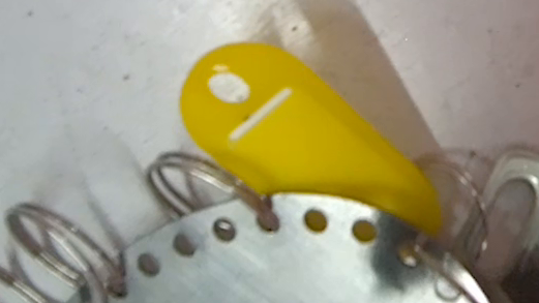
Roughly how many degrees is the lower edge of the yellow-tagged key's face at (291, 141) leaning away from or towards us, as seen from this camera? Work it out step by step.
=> Normal (right, down, forward): (-0.27, 0.48, -0.83)
Result: 29 deg away from us
